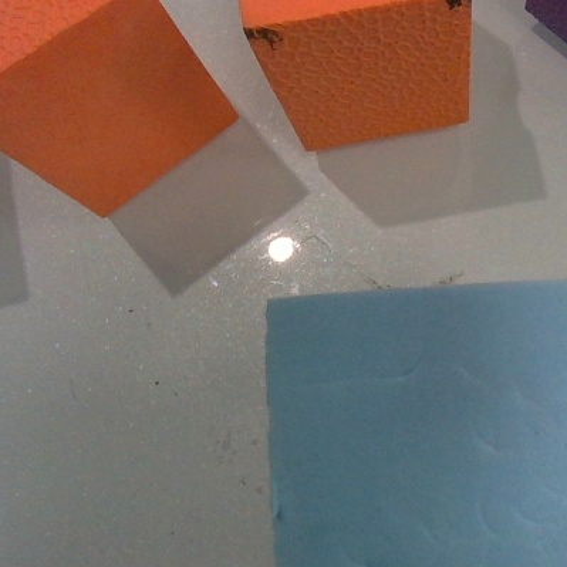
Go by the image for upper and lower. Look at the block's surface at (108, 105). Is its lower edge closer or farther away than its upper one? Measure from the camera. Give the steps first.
Normal (right, down, forward): x=0.57, y=0.72, z=-0.39
Result: farther away
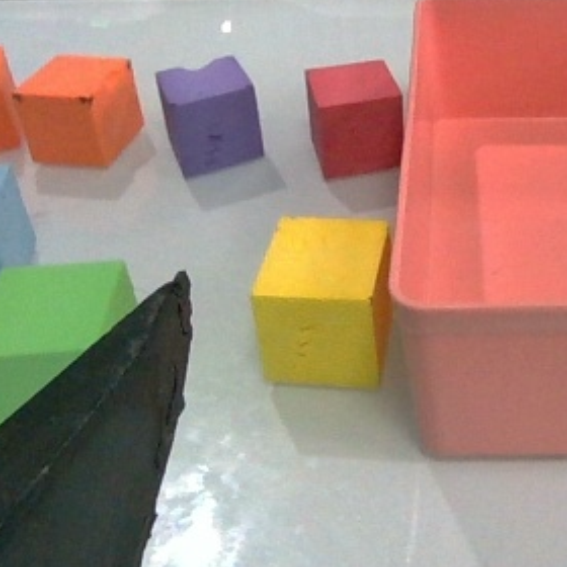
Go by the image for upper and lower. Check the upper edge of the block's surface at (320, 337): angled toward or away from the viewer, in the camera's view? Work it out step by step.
Normal (right, down, forward): x=-0.25, y=0.67, z=-0.70
Result: toward the viewer
